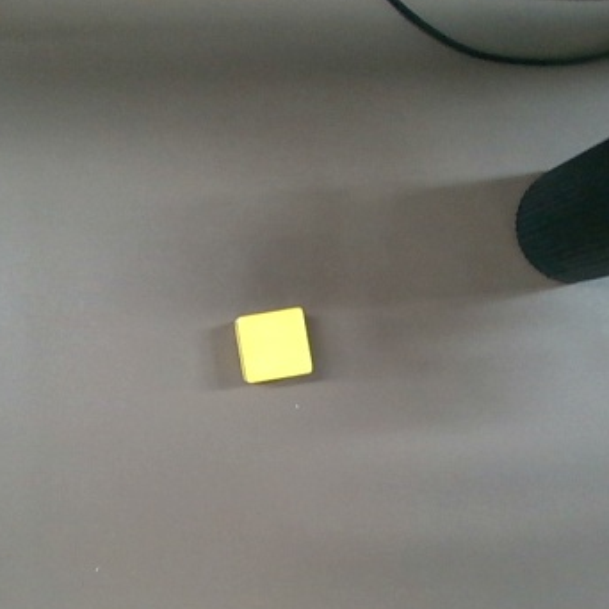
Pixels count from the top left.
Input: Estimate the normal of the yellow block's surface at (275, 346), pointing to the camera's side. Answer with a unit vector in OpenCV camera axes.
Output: x=0.18, y=-0.10, z=-0.98
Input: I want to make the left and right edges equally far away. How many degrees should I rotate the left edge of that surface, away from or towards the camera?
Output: turn it away from the camera by 8 deg
